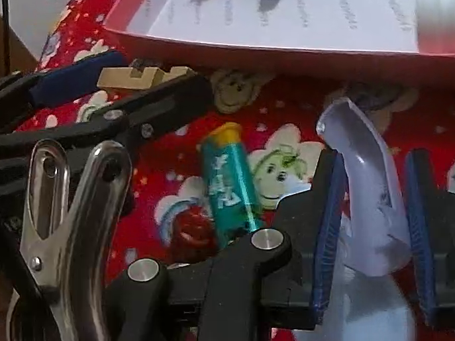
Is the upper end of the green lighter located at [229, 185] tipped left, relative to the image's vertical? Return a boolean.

true

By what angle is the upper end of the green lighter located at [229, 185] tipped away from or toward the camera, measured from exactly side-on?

away by 33°

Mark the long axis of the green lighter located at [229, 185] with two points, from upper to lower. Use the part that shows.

[217, 124] and [244, 245]

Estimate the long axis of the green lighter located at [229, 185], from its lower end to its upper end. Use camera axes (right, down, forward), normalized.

(-0.16, -0.81, 0.57)

